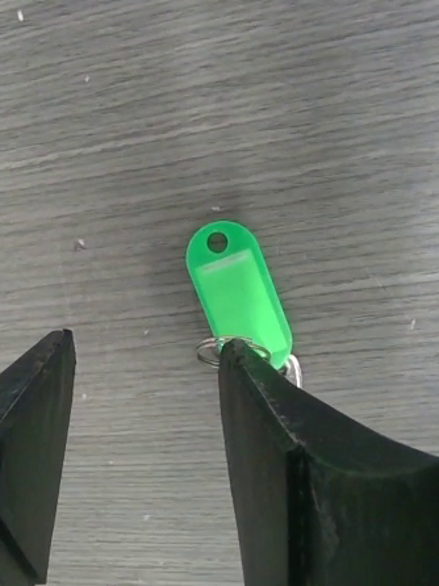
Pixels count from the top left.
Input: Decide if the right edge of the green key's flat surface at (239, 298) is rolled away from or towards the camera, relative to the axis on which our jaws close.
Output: Towards
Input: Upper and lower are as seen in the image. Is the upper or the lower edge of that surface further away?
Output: Lower
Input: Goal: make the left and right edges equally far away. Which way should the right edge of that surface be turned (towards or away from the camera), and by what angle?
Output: Turn it 1 degree away from the camera
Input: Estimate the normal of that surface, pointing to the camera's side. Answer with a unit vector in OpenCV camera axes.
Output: [-0.05, 0.21, -0.98]
